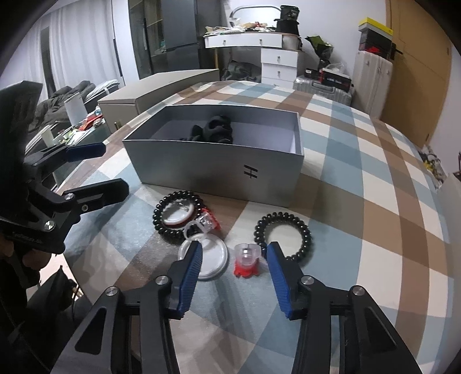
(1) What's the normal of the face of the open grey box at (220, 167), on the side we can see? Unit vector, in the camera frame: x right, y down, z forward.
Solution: x=-0.26, y=0.69, z=-0.67
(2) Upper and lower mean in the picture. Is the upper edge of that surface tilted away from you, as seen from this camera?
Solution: No.
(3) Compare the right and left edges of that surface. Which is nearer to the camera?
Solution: Right.
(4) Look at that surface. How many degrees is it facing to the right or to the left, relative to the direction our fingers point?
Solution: Left by 17 degrees.
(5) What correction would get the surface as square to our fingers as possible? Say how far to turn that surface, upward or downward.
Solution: Turn it up by 35 degrees.
